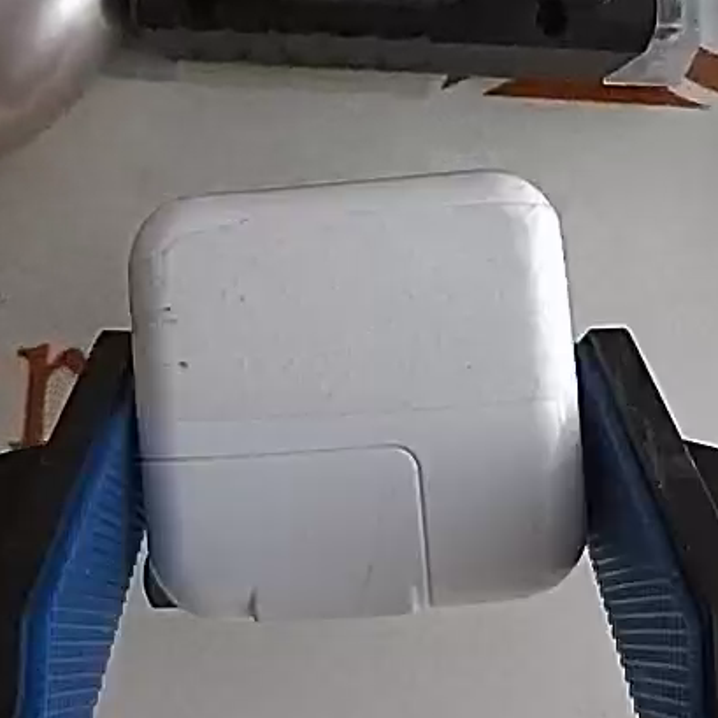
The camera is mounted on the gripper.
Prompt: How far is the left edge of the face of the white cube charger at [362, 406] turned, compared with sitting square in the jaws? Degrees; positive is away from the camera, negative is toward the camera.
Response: 0

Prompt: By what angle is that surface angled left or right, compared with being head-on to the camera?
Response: 1° right.

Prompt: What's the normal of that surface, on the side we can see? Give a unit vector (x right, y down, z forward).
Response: x=0.01, y=-0.02, z=-1.00

